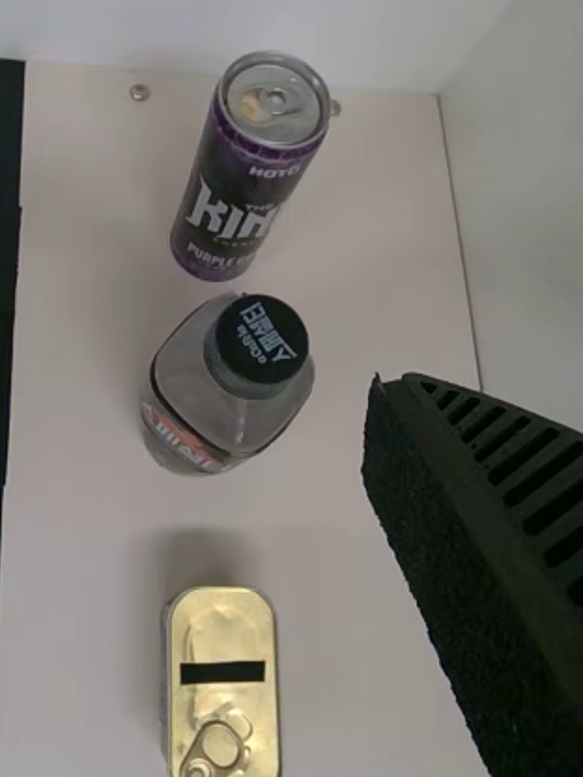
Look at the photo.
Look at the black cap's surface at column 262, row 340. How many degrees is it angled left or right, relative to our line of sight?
Right by 14°
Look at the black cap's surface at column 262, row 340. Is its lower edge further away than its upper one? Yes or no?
No
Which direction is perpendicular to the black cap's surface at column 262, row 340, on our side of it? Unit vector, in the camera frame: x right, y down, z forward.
x=0.27, y=-0.25, z=-0.93
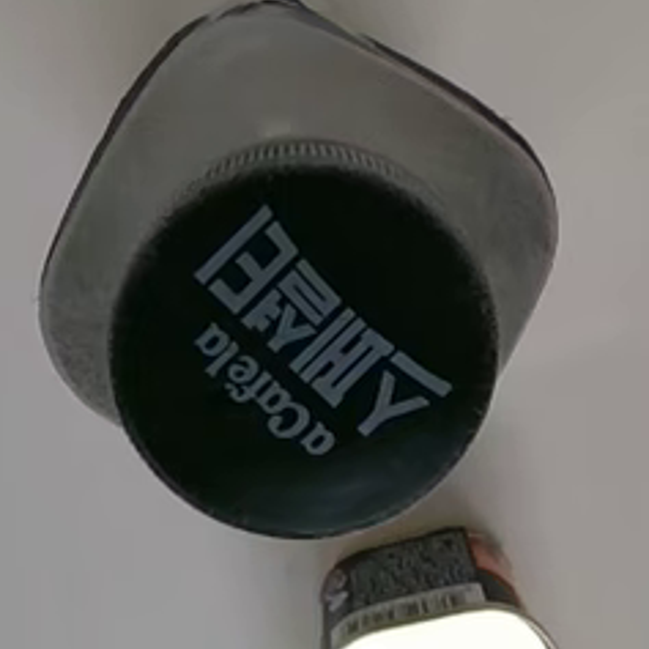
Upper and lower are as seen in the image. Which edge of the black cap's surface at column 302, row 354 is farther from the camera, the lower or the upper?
The lower edge
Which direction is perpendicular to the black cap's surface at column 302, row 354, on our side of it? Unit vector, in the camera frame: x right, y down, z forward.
x=0.02, y=0.23, z=-0.97
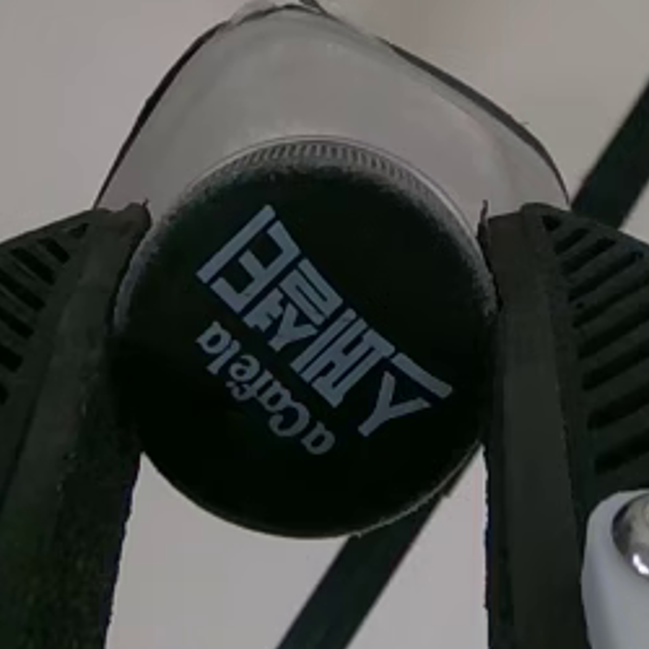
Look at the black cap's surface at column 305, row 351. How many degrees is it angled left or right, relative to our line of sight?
Left by 4°
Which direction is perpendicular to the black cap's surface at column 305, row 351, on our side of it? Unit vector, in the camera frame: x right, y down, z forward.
x=-0.05, y=0.37, z=-0.93
